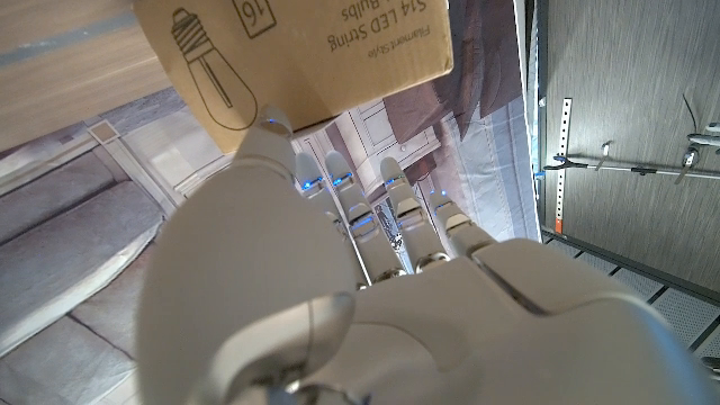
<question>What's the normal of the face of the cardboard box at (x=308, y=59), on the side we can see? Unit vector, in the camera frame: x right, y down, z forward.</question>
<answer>(-0.18, 0.52, -0.83)</answer>
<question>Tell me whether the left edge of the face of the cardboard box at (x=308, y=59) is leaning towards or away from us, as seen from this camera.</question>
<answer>away</answer>
